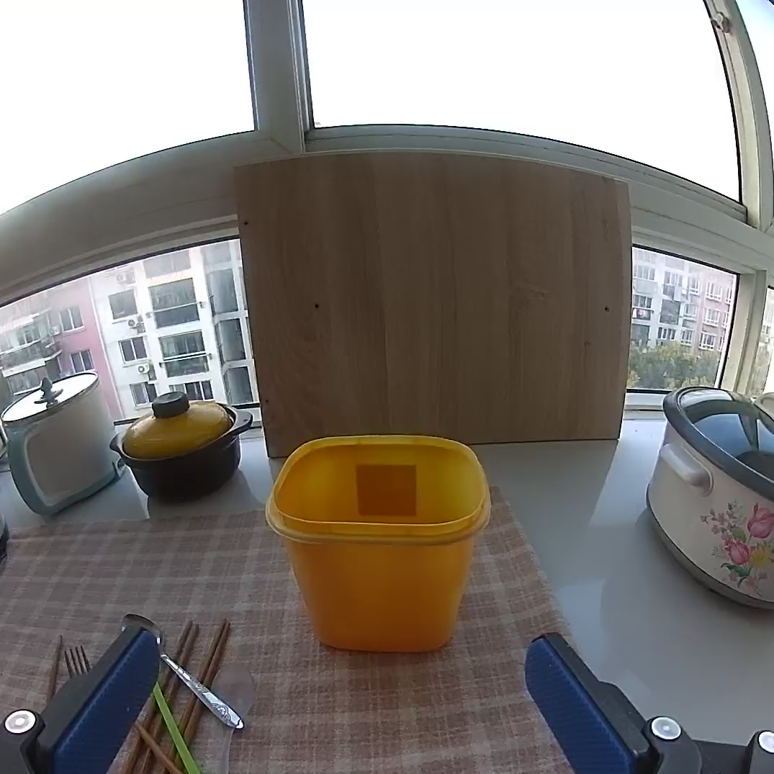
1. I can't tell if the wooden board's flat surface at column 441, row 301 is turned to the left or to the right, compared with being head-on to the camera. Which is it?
right
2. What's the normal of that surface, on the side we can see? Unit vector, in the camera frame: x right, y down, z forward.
x=0.10, y=0.24, z=-0.97
